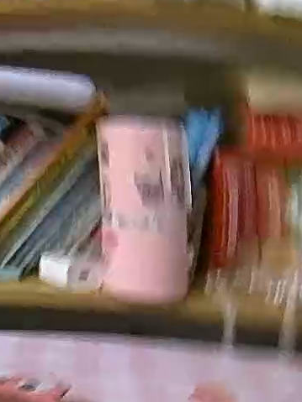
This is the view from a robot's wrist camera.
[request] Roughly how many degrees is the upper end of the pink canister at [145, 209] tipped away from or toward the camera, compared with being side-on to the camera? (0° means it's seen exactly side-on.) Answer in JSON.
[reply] {"direction": "toward", "degrees": 3}
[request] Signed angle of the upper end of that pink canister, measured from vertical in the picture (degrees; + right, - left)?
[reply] -3
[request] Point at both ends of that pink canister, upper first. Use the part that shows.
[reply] [137, 116] and [147, 303]
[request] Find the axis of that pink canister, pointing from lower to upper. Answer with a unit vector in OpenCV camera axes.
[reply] x=0.00, y=-1.00, z=-0.04
